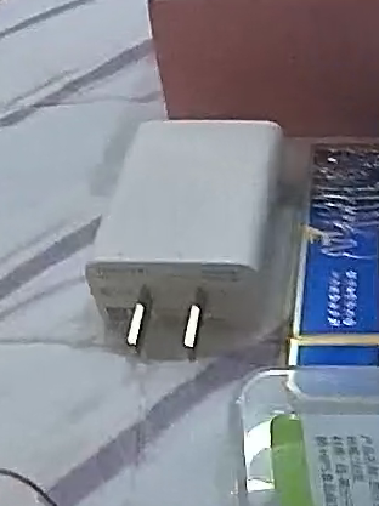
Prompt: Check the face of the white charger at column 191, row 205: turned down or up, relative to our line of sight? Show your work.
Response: Normal (right, down, forward): (-0.16, -0.69, -0.71)
Result: Up.

